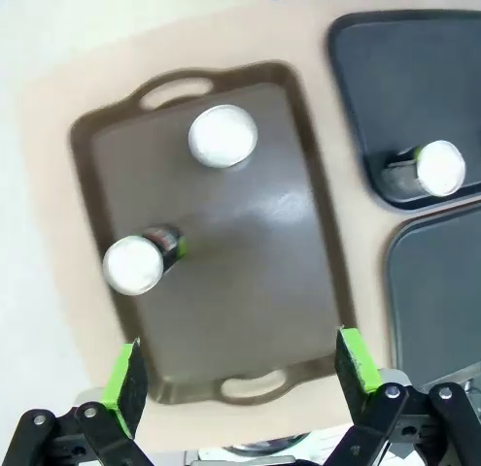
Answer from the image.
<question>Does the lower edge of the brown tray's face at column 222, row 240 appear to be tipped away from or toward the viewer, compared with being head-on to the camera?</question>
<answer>away</answer>
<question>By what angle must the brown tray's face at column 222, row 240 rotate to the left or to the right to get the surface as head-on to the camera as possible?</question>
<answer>turn it 4° right</answer>
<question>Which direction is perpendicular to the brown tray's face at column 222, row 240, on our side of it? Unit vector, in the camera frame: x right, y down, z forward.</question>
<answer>x=-0.02, y=0.13, z=-0.99</answer>
